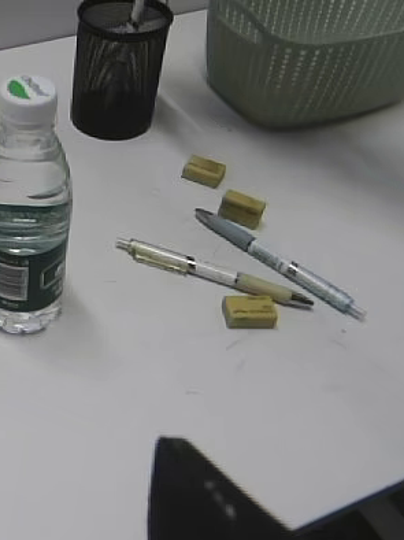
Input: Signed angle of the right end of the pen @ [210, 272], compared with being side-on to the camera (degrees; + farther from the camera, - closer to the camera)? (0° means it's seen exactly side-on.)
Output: -3
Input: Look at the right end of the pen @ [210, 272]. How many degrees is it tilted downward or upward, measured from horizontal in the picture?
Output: 17 degrees downward.
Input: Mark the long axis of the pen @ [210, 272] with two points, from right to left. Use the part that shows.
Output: [312, 303] and [116, 244]
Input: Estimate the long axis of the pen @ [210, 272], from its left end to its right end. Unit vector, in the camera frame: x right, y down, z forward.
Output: (0.95, 0.30, -0.06)
